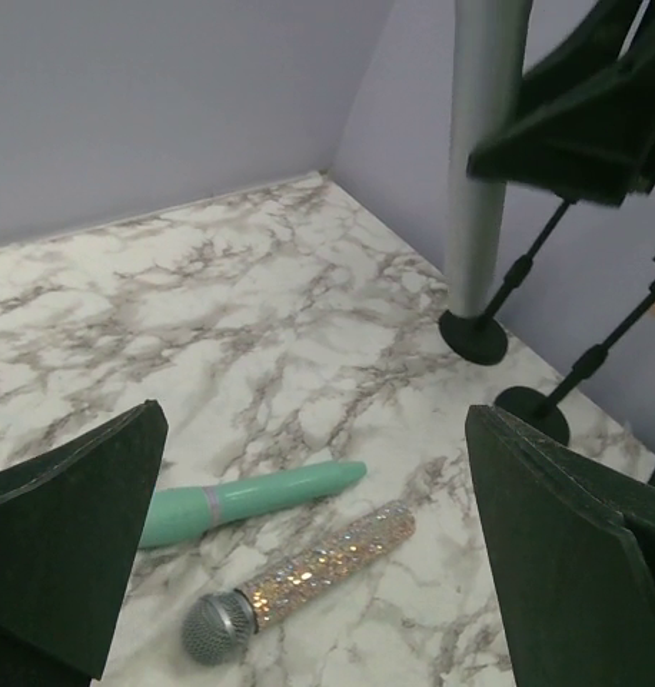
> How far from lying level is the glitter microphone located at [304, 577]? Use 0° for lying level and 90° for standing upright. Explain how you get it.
Ends: left [186, 649]; right [410, 512]
Axis, right to left (right, down, forward): (-0.74, 0.20, -0.64)
Up: (0.32, -0.66, -0.68)
Result: 4 degrees.
